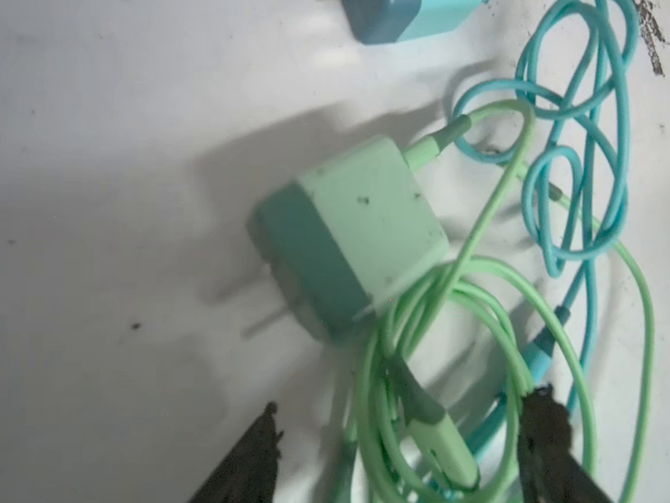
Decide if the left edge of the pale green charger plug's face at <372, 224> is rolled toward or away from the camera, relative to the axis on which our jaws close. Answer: toward the camera
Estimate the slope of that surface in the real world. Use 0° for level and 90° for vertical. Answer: 0 degrees
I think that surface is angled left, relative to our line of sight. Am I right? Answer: no
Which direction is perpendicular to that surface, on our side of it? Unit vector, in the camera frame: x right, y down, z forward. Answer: x=0.29, y=-0.08, z=-0.95
